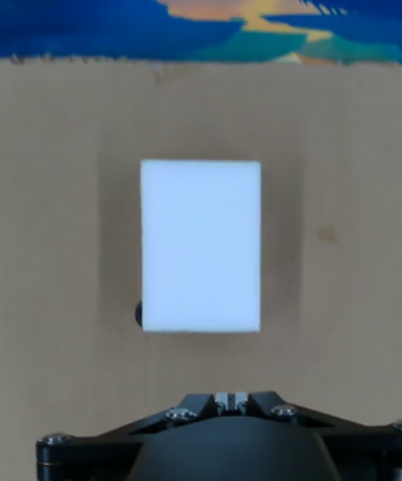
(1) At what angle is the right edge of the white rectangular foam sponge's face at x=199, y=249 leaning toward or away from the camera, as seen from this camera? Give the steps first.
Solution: Normal (right, down, forward): x=0.05, y=0.09, z=-1.00
Result: 3 degrees away
